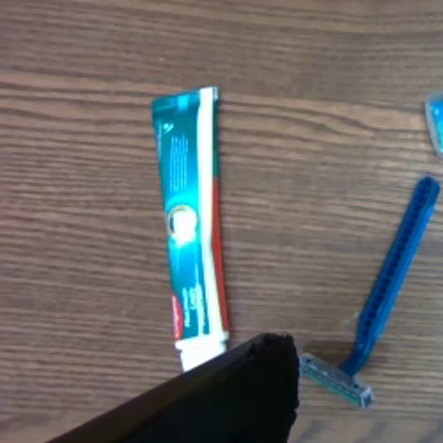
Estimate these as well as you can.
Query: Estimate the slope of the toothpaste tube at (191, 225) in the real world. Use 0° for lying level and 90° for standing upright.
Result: 3°
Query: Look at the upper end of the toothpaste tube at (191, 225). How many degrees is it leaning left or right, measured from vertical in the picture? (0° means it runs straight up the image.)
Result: left by 5°
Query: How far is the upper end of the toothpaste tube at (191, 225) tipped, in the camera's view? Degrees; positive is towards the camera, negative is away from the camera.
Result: -12
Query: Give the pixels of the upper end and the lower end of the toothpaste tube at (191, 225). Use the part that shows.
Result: (179, 87) and (204, 366)
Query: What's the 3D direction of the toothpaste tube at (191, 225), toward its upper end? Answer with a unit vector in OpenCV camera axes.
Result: [-0.11, -0.97, 0.20]
